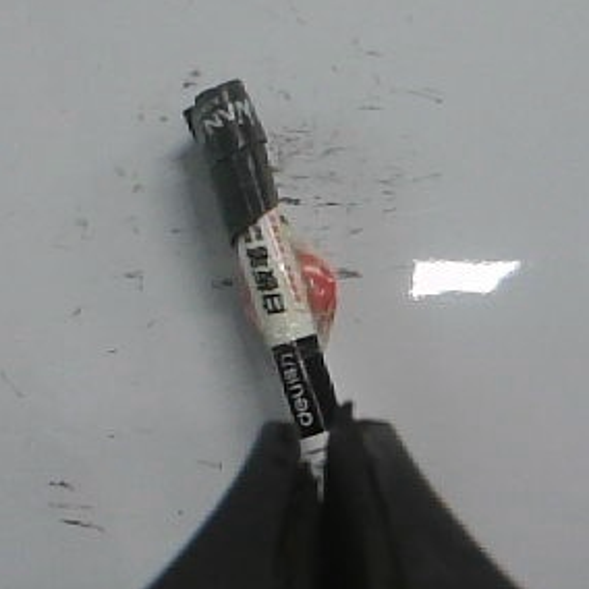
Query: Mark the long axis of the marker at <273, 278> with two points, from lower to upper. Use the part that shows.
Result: <335, 468> and <211, 87>
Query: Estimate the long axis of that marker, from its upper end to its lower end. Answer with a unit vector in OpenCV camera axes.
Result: [0.31, 0.95, -0.07]
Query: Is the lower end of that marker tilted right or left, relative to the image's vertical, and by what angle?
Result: right by 18°
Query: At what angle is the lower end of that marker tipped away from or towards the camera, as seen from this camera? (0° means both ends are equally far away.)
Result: towards by 6°
